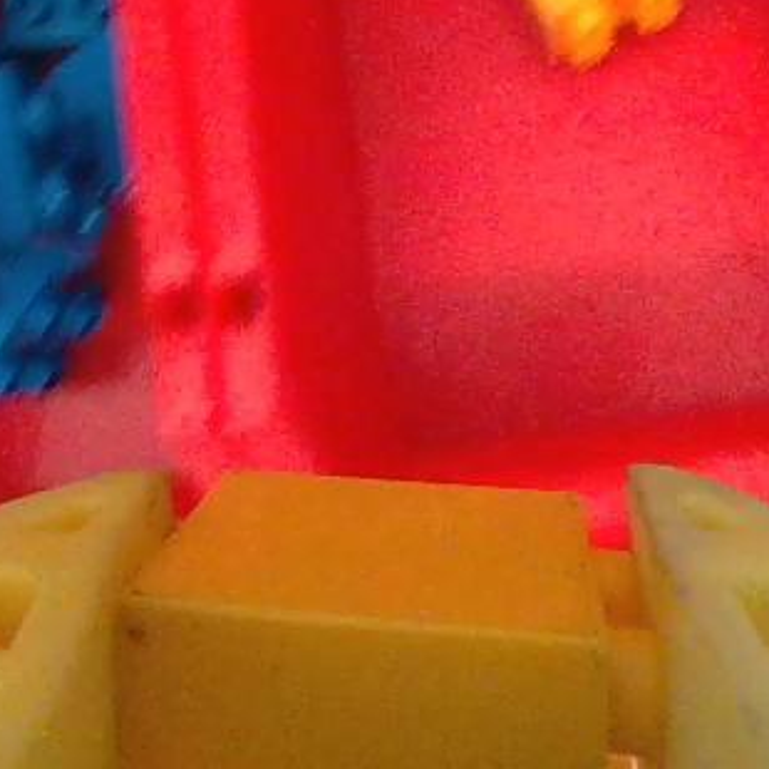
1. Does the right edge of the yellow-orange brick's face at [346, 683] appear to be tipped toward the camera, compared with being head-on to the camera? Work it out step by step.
Normal (right, down, forward): x=-0.09, y=0.35, z=-0.93
Result: yep
